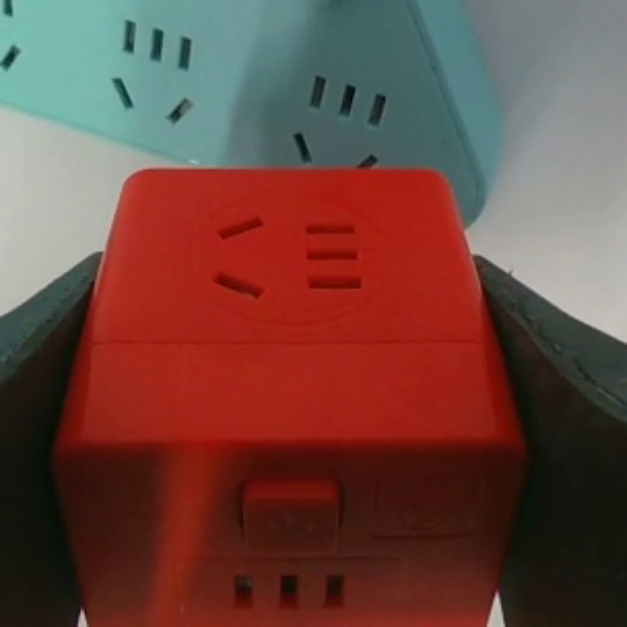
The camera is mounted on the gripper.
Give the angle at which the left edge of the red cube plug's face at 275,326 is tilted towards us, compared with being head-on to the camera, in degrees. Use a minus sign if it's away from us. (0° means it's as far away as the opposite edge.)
0
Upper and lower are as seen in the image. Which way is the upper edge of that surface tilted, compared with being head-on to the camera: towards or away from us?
Away
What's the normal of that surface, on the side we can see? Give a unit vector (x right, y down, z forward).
[0.03, -0.63, -0.78]
